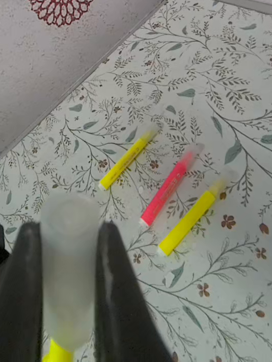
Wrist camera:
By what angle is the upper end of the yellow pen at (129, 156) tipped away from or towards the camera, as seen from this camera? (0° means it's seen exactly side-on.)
away from the camera by 10 degrees

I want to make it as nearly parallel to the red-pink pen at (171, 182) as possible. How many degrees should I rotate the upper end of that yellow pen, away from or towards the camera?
turn it away from the camera by 6 degrees

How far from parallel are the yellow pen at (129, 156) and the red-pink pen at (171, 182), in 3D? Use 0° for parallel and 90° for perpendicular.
8 degrees

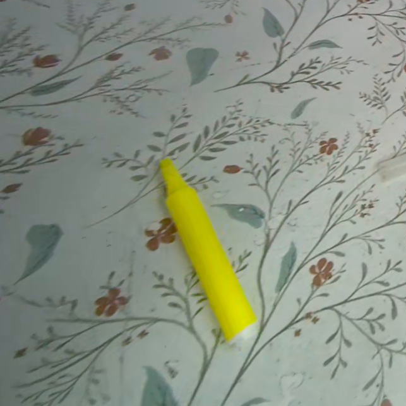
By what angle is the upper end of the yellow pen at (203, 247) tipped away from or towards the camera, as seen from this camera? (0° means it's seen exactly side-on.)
away from the camera by 18 degrees

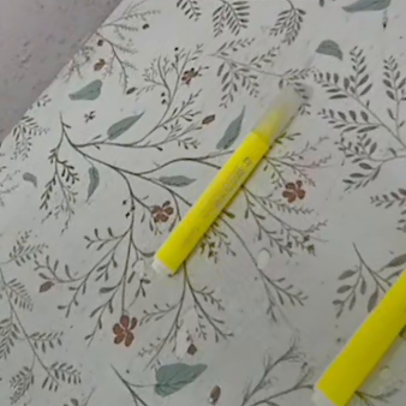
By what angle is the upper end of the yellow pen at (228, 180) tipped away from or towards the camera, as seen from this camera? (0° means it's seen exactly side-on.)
away from the camera by 13 degrees

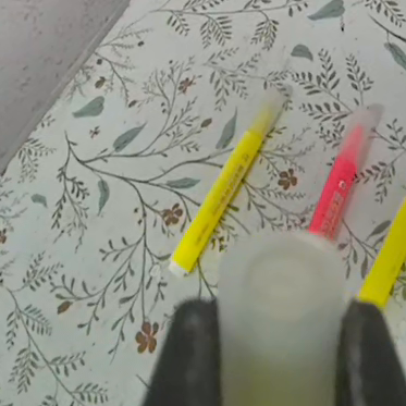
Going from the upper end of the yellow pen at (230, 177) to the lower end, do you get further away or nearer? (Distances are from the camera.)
nearer

